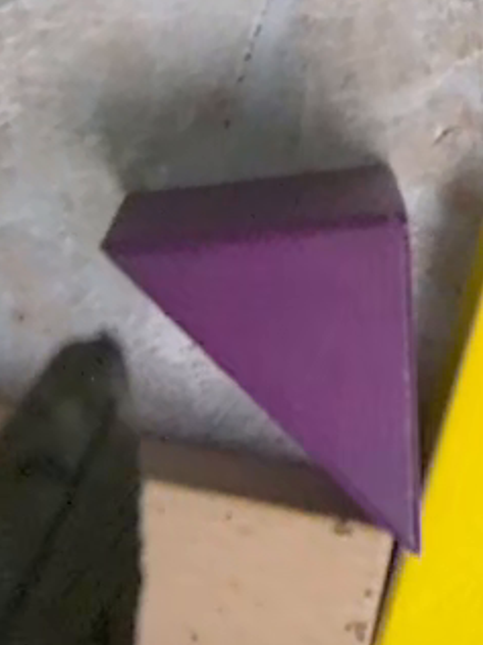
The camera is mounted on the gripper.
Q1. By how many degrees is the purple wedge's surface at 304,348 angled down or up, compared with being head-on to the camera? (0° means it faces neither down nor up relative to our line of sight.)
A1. 20° down

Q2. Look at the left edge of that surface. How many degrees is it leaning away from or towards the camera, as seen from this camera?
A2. 0°

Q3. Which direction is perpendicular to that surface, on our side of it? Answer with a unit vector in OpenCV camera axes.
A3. x=-0.04, y=0.33, z=-0.94

